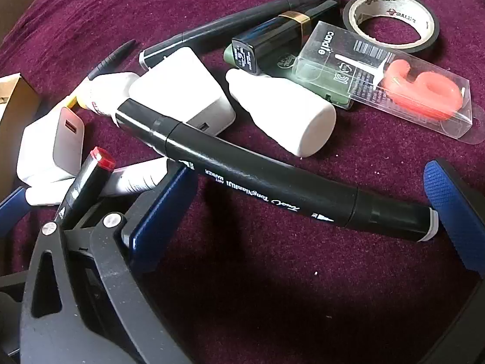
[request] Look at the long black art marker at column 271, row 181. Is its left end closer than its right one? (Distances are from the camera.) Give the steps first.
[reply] Ends: left column 118, row 107; right column 434, row 227
Axis, right to left (right, down, forward): [-0.91, -0.37, 0.20]
Result: nope
